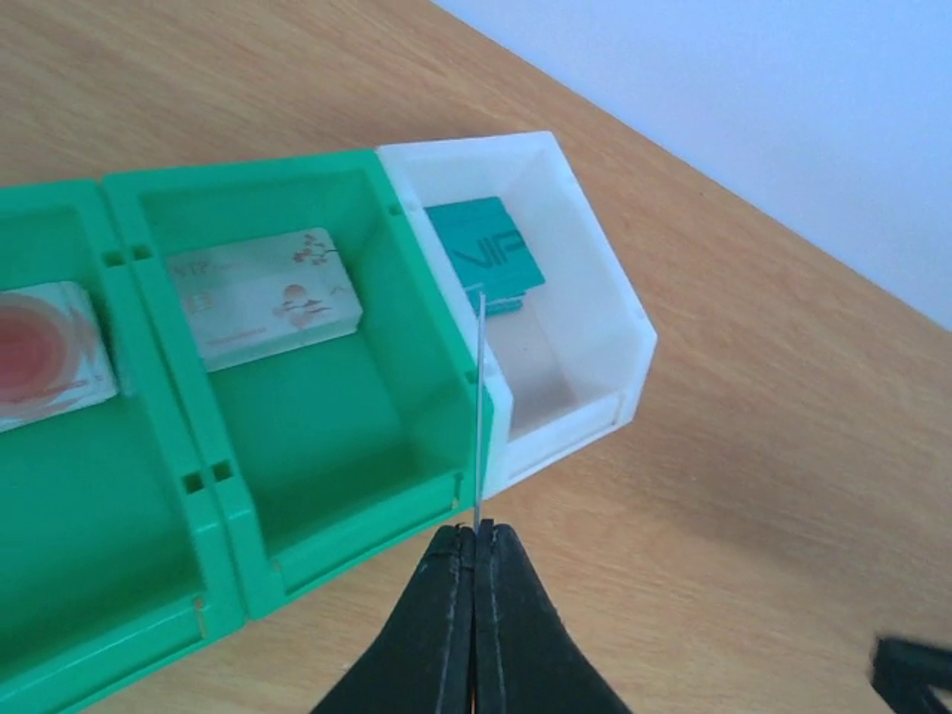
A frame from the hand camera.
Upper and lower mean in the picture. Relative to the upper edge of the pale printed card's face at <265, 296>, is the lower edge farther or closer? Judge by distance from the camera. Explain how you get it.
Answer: Normal (right, down, forward): (0.46, -0.31, -0.83)
Result: Closer
